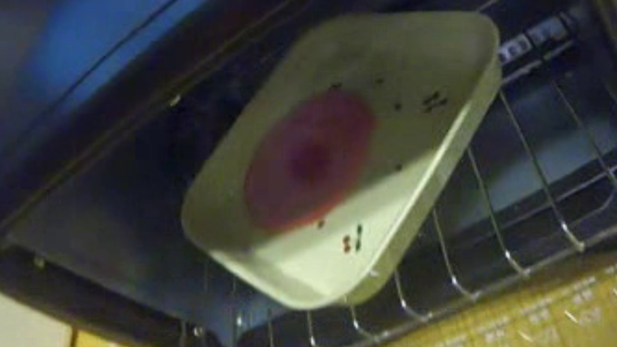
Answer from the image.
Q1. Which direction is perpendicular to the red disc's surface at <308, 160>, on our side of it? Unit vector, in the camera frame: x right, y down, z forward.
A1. [-0.61, -0.47, -0.63]

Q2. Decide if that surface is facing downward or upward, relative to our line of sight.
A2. up

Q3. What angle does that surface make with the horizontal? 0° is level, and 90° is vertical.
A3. 2°

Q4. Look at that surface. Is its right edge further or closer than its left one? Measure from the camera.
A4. closer

